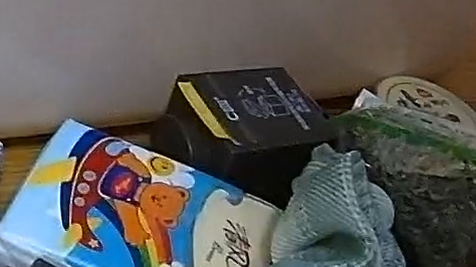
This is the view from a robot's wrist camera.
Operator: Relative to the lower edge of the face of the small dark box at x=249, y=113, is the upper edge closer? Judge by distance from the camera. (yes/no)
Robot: no
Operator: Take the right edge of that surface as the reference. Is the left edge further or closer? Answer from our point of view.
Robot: closer
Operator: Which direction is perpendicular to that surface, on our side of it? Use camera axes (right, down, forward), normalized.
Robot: x=0.35, y=-0.72, z=-0.60
